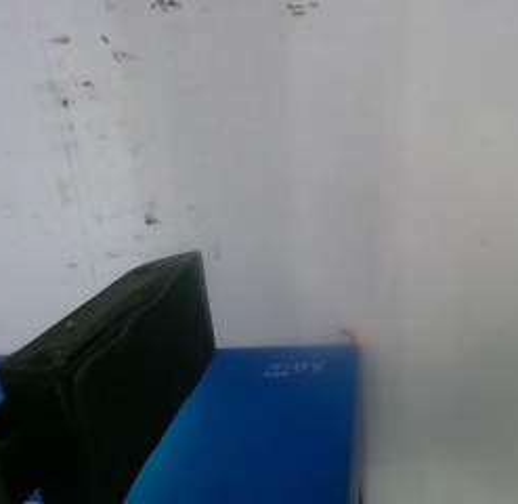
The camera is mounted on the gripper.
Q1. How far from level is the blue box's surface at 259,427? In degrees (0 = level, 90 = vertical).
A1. 88°.

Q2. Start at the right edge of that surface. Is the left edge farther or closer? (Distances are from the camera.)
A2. Farther.

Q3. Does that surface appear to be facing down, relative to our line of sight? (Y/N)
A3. N

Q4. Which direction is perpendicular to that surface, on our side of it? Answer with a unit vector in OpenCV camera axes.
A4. [-0.10, -0.96, -0.27]

